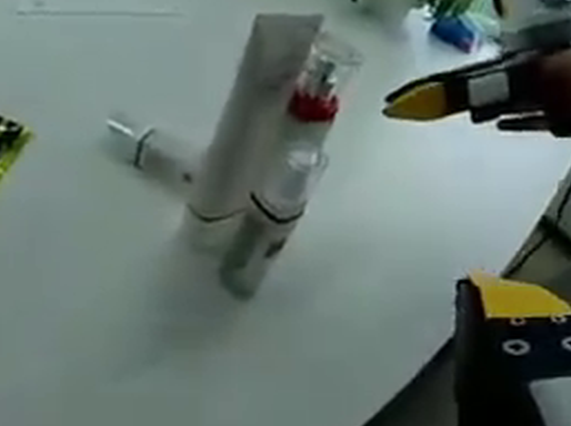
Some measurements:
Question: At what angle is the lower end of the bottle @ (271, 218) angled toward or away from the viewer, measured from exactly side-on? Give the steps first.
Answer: Ends: lower (229, 291); upper (310, 144)
Axis, upper to lower (right, down, forward): (-0.40, 0.72, 0.56)
Result: 37° away

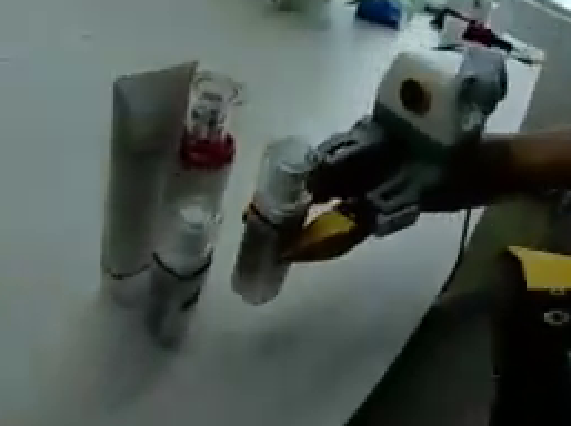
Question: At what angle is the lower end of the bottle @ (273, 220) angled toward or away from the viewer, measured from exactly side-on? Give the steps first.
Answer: Ends: lower (252, 303); upper (292, 137)
Axis, upper to lower (right, down, forward): (-0.19, 0.78, 0.60)
Result: 40° away

